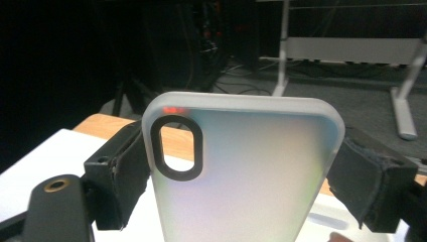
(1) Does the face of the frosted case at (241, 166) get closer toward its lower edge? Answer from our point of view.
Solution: no
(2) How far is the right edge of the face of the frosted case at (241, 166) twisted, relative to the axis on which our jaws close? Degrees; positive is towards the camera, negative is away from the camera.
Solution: 2
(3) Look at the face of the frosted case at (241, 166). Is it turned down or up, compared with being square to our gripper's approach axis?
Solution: down
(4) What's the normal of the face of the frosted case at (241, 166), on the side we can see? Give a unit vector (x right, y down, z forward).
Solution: x=-0.03, y=0.47, z=-0.88
